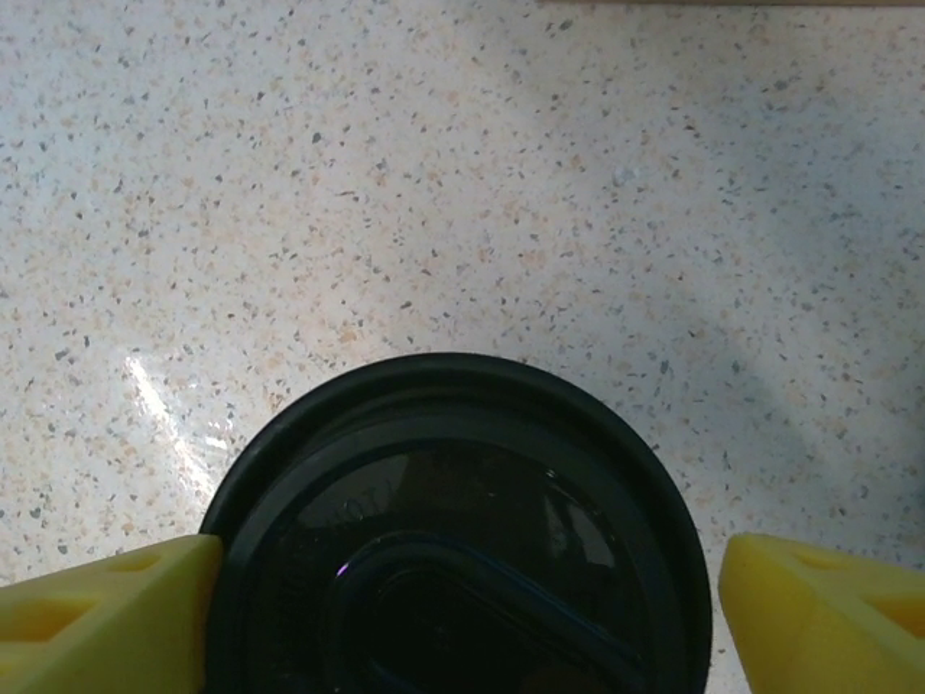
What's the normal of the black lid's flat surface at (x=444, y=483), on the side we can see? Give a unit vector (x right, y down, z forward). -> x=-0.01, y=-0.05, z=-1.00
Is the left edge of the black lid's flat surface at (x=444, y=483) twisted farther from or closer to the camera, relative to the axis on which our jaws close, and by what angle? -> 0°
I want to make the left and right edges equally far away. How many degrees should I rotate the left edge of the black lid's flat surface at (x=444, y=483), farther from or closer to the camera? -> turn it closer to the camera by 2°
